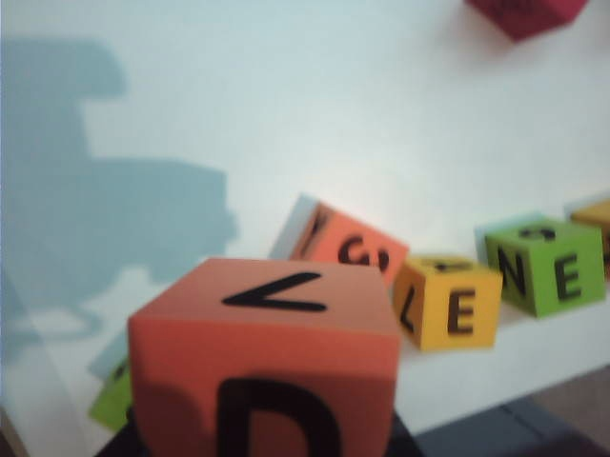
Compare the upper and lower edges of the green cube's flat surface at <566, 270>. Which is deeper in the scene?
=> the lower edge
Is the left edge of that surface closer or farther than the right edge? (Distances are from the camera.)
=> closer
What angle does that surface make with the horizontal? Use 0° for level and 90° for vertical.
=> 0 deg
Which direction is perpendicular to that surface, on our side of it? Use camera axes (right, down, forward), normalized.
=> x=0.15, y=0.18, z=-0.97
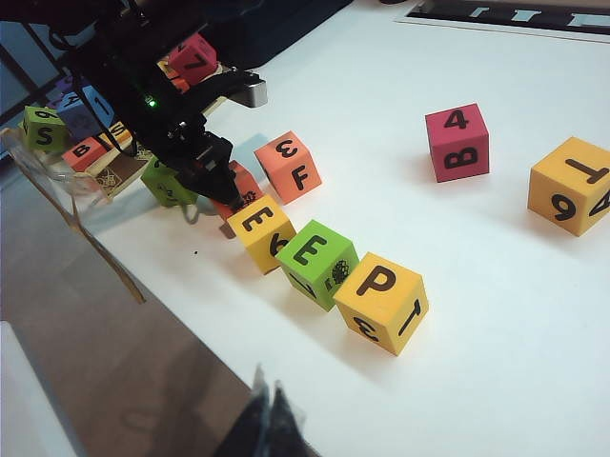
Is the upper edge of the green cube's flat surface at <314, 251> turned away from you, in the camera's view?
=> yes
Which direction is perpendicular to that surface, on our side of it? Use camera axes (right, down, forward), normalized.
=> x=-0.30, y=-0.63, z=-0.72
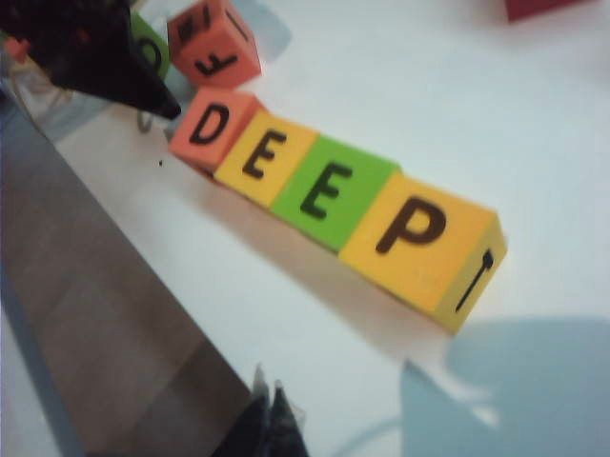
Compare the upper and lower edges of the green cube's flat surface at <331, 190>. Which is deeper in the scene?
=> the upper edge
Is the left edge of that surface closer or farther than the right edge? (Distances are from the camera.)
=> farther
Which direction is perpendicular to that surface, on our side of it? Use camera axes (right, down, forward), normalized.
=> x=-0.45, y=-0.39, z=-0.80
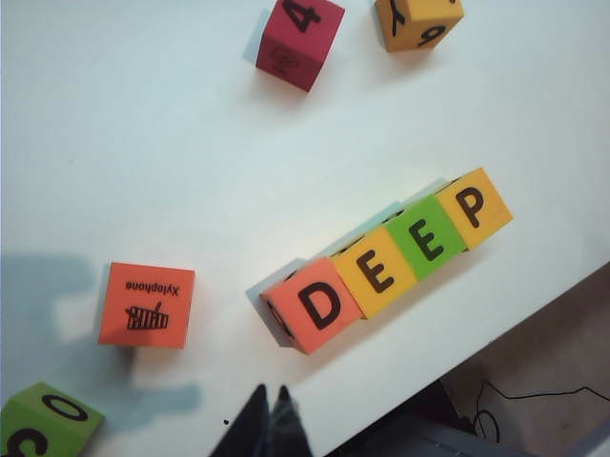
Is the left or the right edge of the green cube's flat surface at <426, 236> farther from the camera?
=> the right edge
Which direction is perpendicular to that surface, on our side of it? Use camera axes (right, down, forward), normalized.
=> x=0.22, y=-0.14, z=-0.97
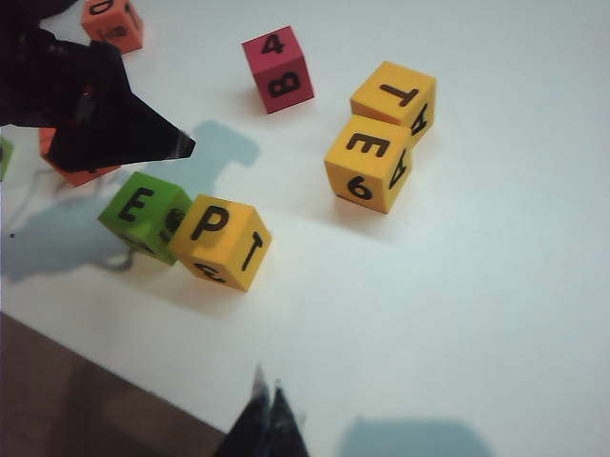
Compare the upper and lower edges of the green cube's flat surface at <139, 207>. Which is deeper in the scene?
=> the upper edge
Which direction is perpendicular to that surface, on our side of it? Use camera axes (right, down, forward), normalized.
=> x=-0.20, y=-0.50, z=-0.84
